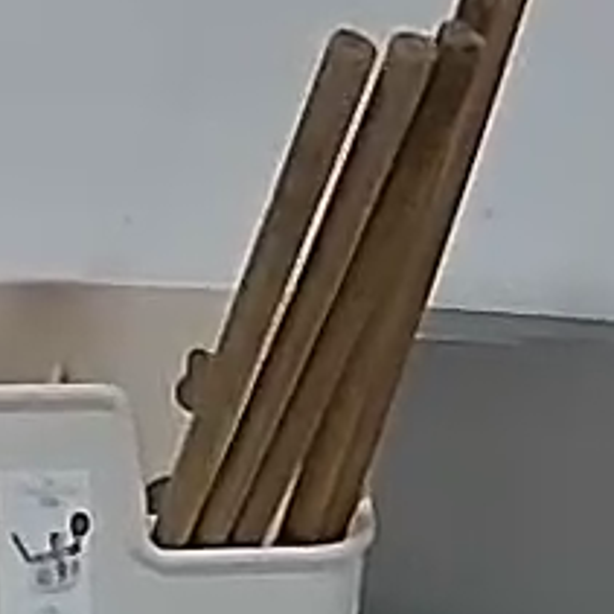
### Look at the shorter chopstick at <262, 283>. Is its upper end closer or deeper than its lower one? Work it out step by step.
Ends: upper <359, 33>; lower <163, 535>
Axis, lower to upper (right, down, forward): (0.29, -0.69, -0.66)
Result: closer

